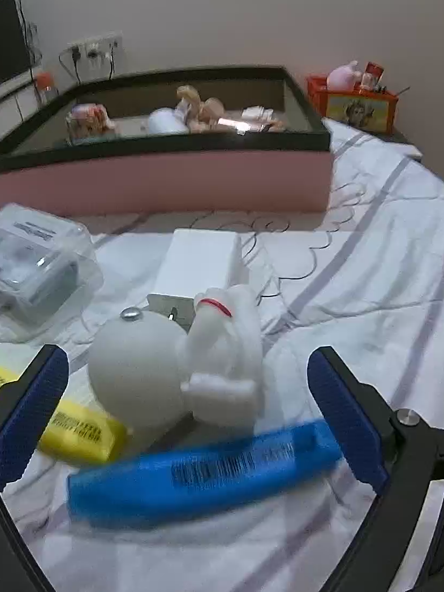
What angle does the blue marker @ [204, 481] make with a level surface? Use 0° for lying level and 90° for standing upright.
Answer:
2 deg.
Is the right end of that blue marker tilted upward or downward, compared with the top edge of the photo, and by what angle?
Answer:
Upward by 13 deg.
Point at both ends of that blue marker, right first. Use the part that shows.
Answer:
[336, 437] and [67, 501]
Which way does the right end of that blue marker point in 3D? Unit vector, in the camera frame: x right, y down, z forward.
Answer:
(0.96, -0.22, 0.19)
